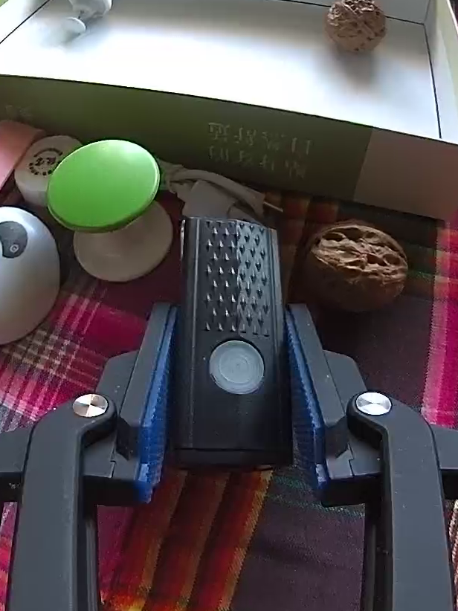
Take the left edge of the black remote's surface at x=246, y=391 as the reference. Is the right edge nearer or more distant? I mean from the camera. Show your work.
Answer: Normal (right, down, forward): [0.15, -0.33, -0.93]
Result: more distant
